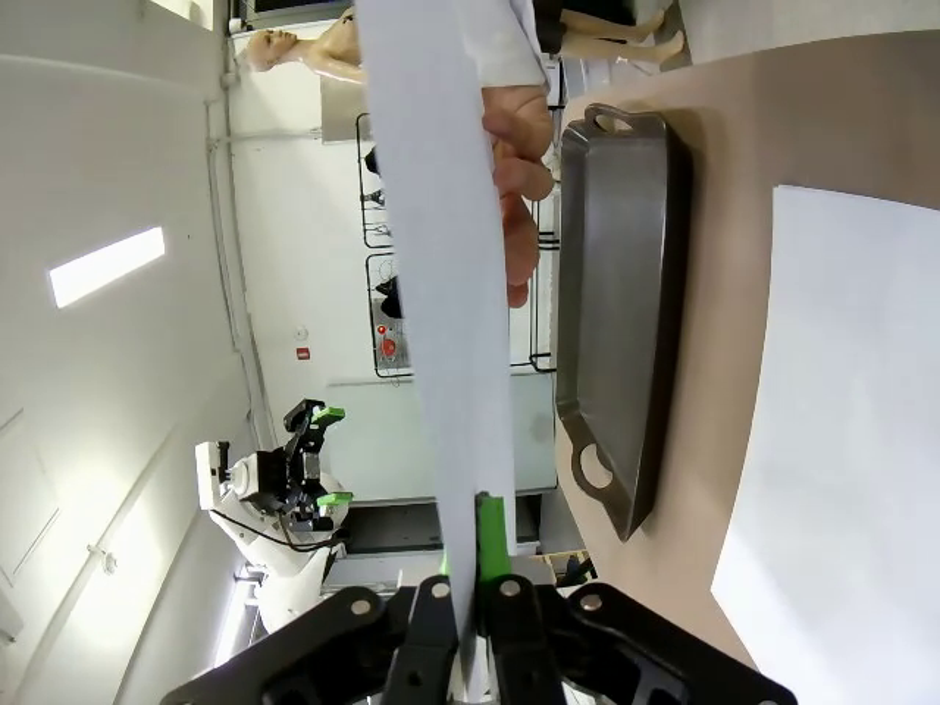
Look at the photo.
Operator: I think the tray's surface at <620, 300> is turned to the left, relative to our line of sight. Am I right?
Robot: yes
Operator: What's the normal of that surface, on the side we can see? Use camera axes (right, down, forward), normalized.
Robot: [-0.99, 0.07, -0.08]
